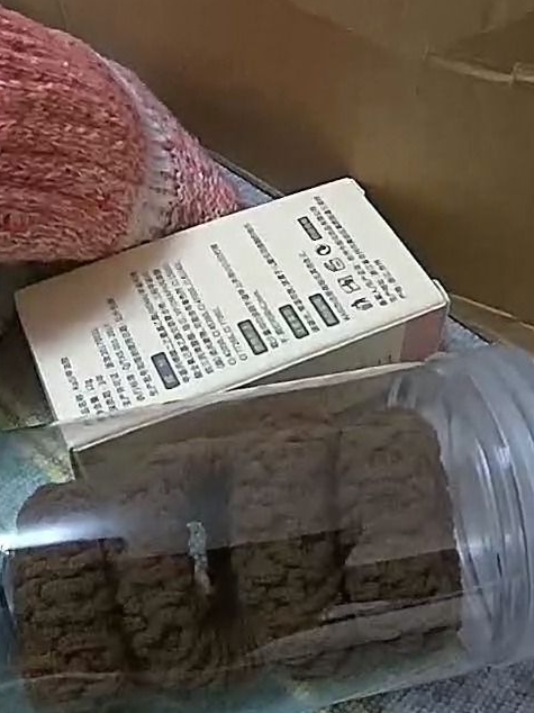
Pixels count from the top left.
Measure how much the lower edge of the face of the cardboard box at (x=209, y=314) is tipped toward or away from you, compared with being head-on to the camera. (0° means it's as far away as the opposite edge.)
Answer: toward by 39 deg
